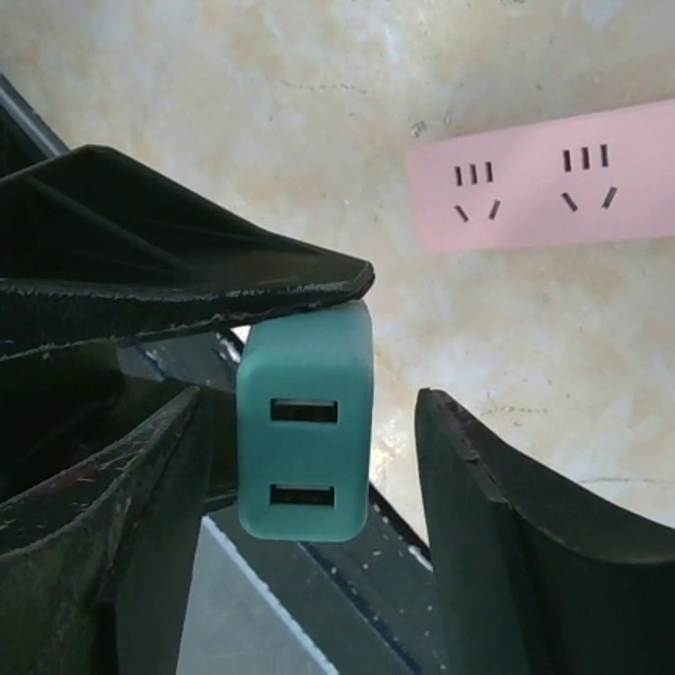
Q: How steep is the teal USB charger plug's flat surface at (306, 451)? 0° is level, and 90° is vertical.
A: 32°.
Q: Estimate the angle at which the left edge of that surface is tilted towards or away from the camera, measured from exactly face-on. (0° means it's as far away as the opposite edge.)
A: Away from the camera by 5°.
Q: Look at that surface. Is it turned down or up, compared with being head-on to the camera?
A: Down.
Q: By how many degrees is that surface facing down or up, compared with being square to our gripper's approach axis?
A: Up by 33°.
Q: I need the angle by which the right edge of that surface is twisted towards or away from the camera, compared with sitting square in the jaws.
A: Towards the camera by 2°.
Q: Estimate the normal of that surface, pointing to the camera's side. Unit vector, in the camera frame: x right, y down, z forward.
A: x=-0.03, y=0.33, z=-0.94
